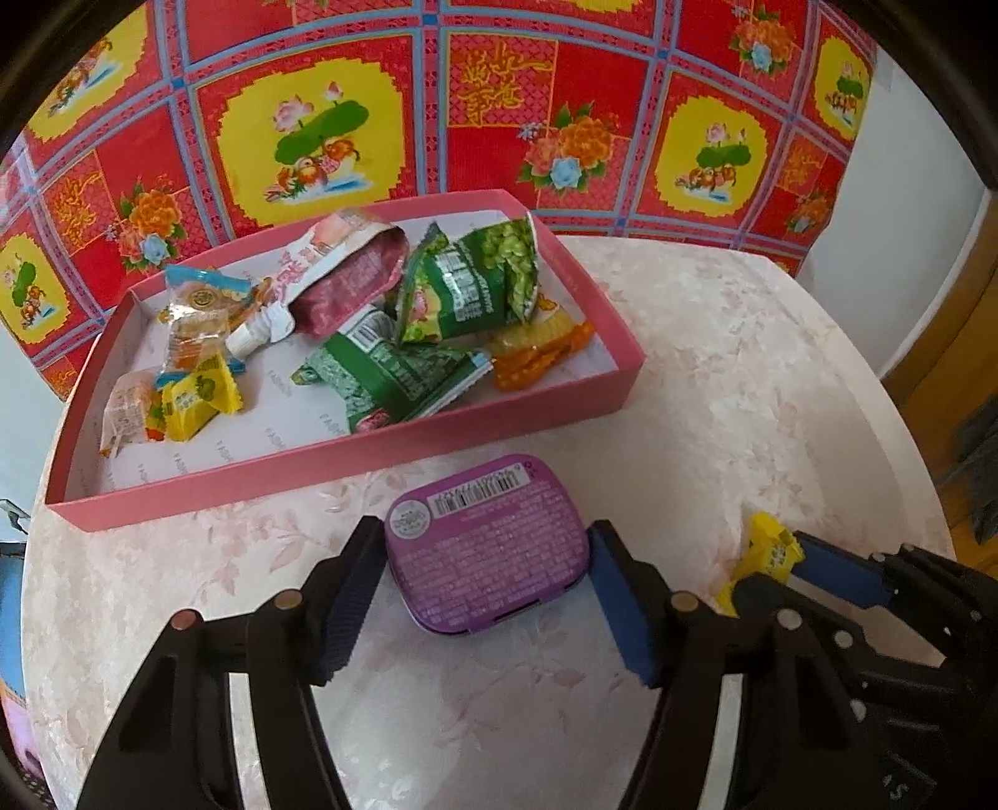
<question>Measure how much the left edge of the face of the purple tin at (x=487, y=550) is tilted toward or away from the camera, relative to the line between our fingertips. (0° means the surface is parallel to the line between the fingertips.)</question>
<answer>Away by 1°</answer>
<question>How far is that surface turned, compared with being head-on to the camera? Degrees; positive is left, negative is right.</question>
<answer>0</answer>
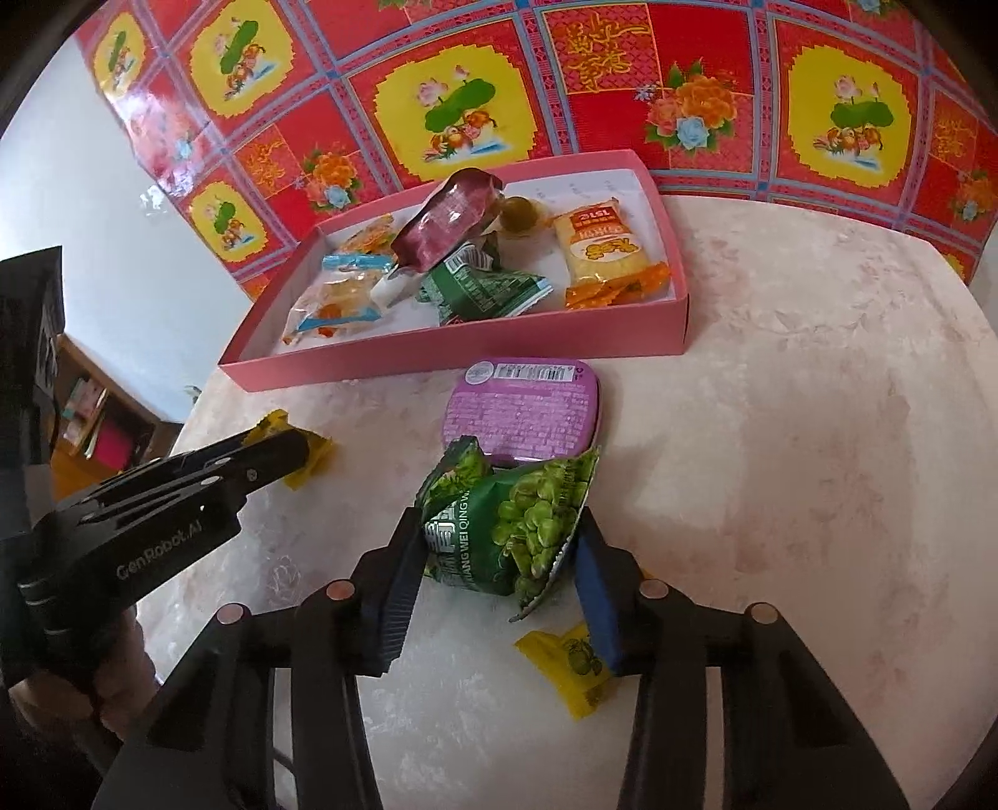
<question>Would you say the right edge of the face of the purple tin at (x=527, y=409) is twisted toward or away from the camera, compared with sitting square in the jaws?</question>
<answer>Toward</answer>
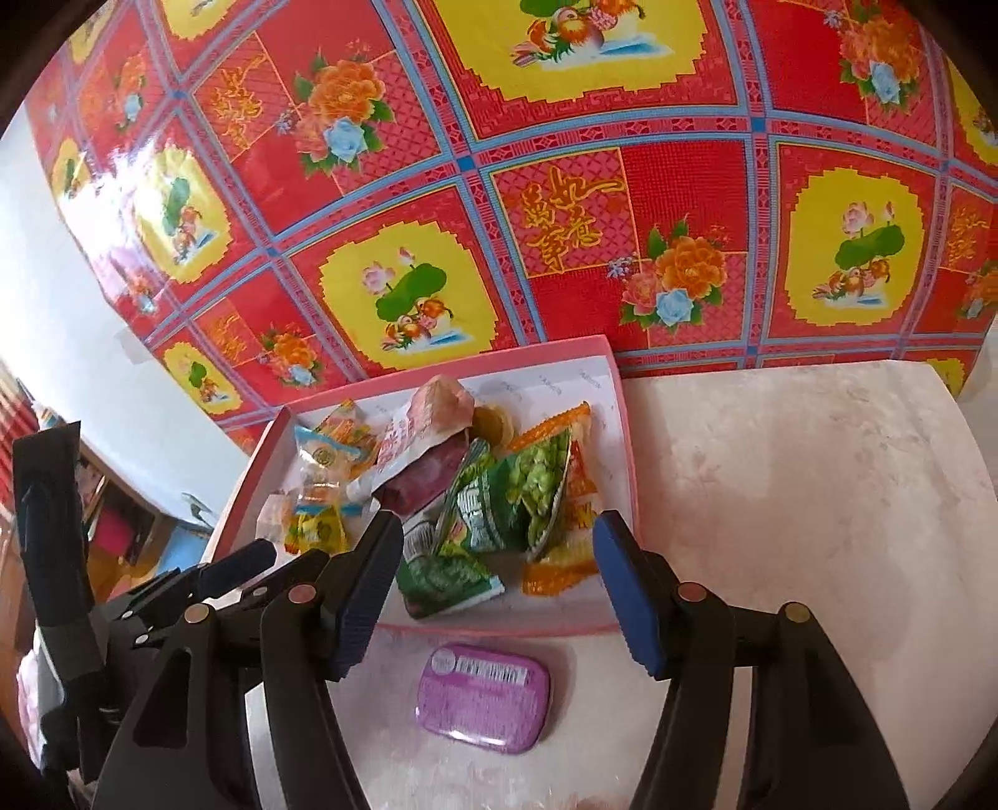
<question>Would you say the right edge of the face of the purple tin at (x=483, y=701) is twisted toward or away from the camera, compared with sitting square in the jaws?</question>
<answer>Toward</answer>
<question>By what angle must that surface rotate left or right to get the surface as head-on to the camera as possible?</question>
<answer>Turn it right by 21°</answer>
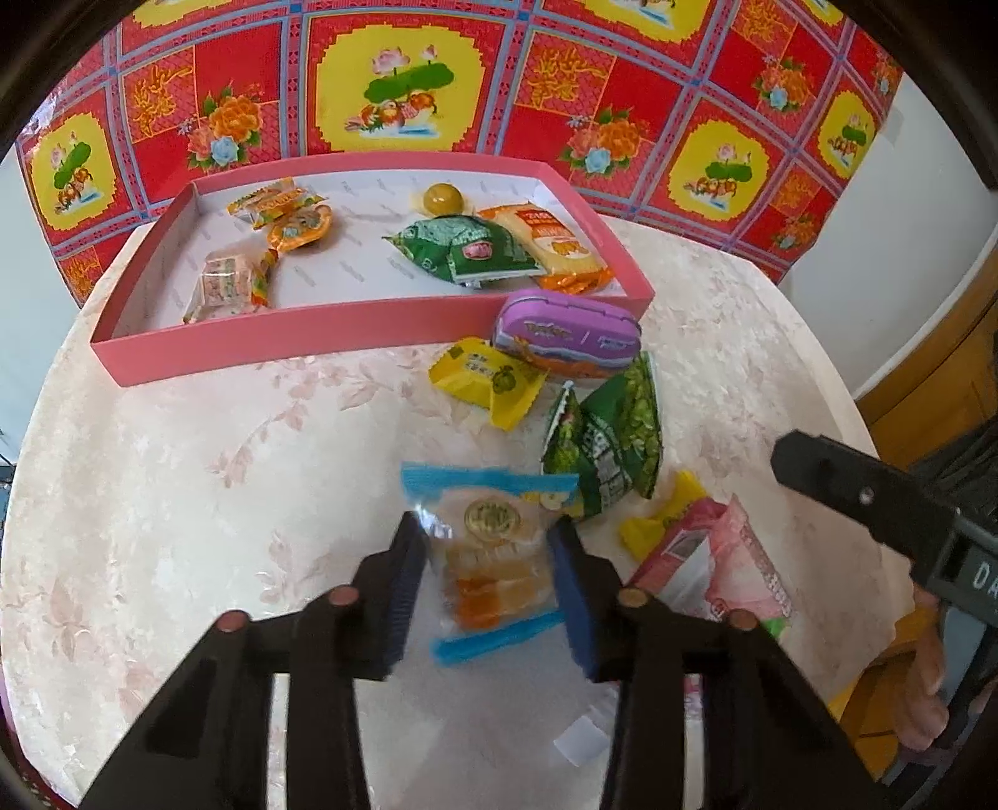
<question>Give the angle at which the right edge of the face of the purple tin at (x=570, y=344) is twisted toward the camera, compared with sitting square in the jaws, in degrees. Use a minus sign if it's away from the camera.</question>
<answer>3</answer>
